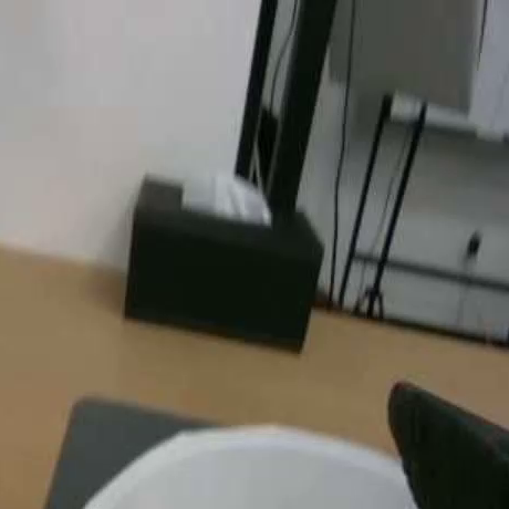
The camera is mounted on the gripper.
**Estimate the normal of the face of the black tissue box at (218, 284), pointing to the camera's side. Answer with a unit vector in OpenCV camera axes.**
[0.11, 0.32, -0.94]

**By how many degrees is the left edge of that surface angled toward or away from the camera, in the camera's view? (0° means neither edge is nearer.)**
Toward the camera by 3 degrees.

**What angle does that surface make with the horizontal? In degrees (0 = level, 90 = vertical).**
90 degrees.

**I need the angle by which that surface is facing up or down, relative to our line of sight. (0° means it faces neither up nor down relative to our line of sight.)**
Down by 21 degrees.

